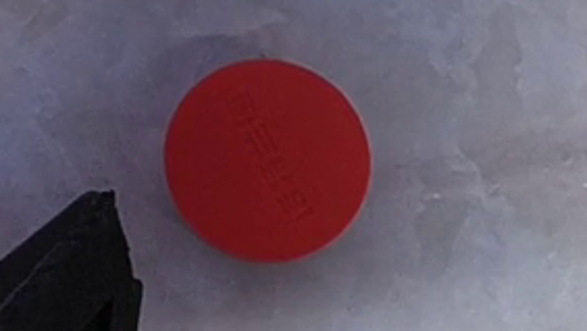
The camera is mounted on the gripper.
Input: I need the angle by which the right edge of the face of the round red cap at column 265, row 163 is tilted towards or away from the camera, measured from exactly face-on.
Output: away from the camera by 3 deg
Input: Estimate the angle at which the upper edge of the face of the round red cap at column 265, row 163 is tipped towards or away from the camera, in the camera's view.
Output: away from the camera by 6 deg
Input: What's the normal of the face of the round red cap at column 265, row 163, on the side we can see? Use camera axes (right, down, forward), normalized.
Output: [0.09, -0.11, -0.99]
